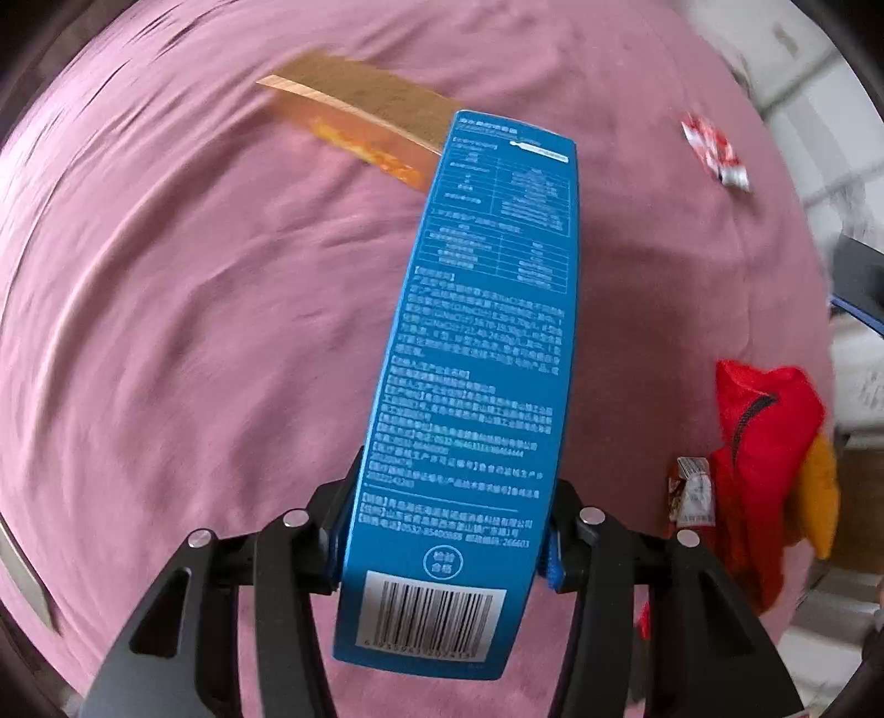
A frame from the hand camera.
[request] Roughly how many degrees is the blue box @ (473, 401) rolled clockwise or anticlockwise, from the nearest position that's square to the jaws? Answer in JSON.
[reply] {"direction": "clockwise", "degrees": 13}
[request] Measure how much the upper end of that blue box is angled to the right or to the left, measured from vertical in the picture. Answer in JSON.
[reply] {"direction": "right", "degrees": 11}
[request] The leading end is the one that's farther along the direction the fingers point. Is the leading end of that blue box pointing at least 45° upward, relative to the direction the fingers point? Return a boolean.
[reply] True
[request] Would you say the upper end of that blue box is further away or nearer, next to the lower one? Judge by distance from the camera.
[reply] Further away.
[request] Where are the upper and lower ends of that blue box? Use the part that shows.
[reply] (518, 117) and (410, 679)
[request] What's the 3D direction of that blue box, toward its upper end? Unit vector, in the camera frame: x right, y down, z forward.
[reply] (0.20, -0.95, 0.24)
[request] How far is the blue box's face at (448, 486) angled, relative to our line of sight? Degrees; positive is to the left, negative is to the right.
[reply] -6
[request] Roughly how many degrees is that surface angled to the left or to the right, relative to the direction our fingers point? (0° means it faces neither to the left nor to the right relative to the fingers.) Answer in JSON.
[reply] {"direction": "right", "degrees": 5}
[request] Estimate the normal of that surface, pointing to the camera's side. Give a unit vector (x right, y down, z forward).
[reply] (0.08, -0.26, -0.96)
